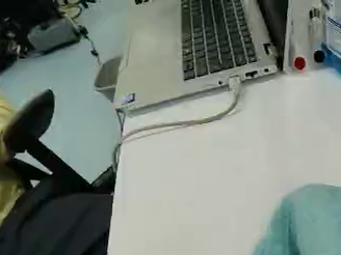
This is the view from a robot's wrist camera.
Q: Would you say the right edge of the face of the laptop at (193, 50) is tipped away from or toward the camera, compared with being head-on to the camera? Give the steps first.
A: Normal (right, down, forward): (-0.49, -0.71, -0.51)
Result: toward
